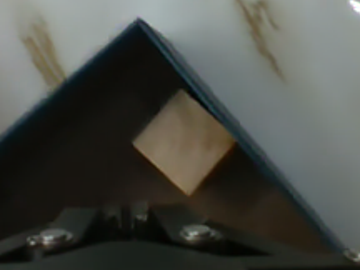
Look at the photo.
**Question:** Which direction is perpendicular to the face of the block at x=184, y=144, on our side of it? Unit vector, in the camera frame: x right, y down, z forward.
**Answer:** x=-0.12, y=0.04, z=-0.99

